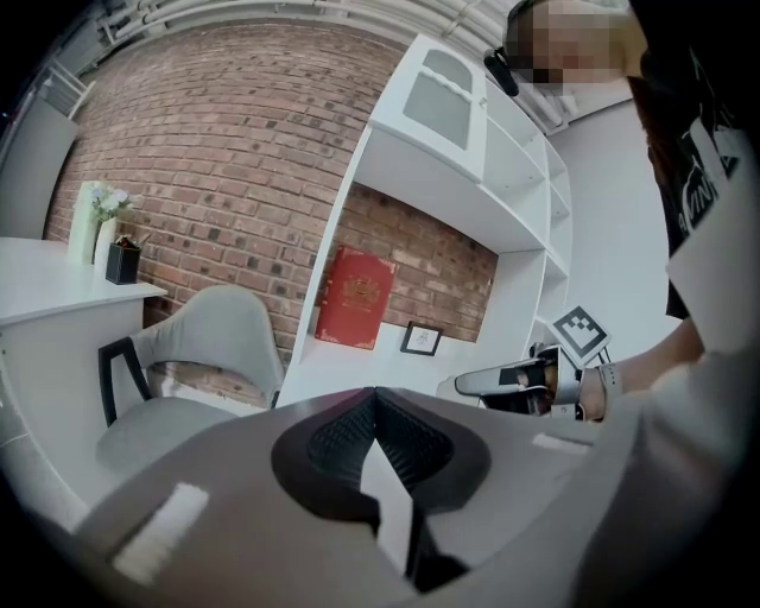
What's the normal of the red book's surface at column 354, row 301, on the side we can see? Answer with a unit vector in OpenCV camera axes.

(0.30, 0.12, -0.95)

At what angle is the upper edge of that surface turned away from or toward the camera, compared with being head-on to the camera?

6° toward

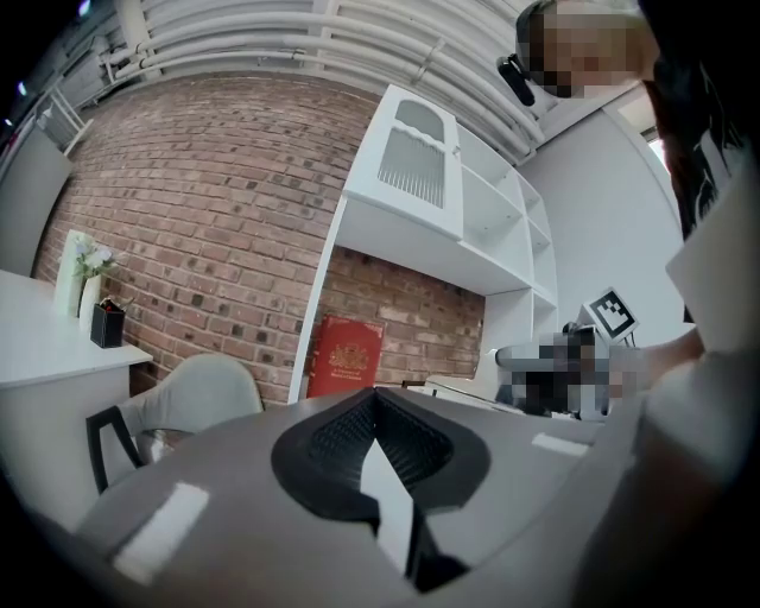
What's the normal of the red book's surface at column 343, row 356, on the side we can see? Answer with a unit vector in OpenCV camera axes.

(0.34, -0.10, -0.94)

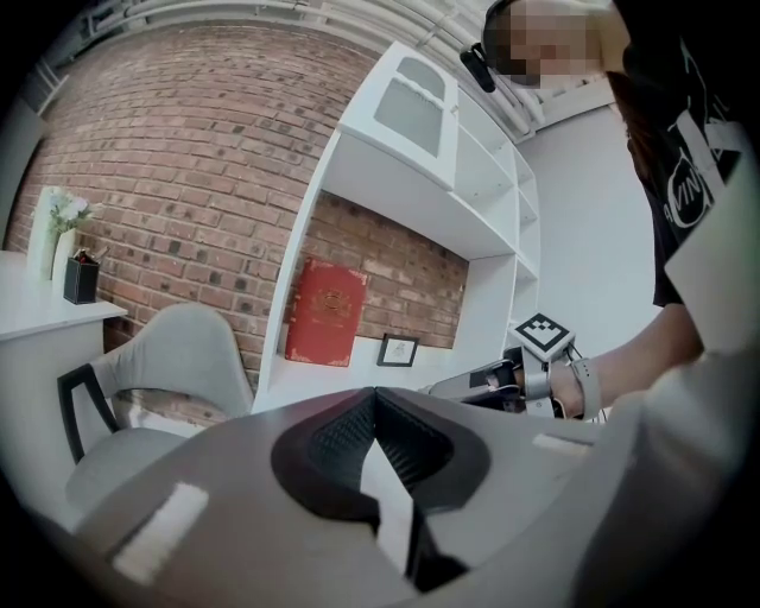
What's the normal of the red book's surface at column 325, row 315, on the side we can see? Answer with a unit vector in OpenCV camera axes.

(0.44, 0.06, -0.90)

